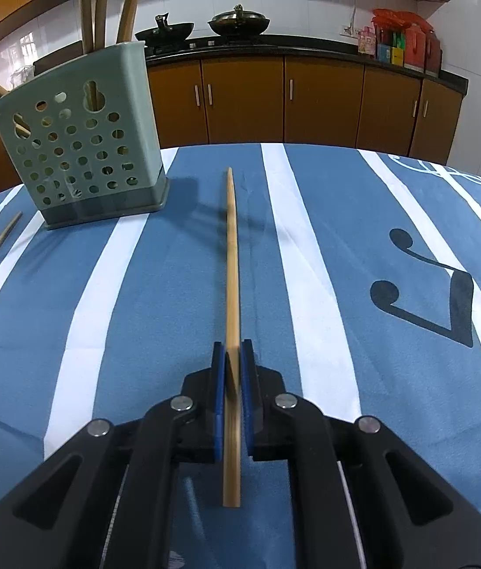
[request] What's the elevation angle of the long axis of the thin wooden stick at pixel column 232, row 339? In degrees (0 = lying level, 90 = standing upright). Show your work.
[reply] Ends: upper column 231, row 167; lower column 233, row 507
Axis, lower to upper (right, down, forward): x=-0.03, y=-0.76, z=0.65
Up: x=-0.03, y=-0.64, z=-0.77
Result: 1°
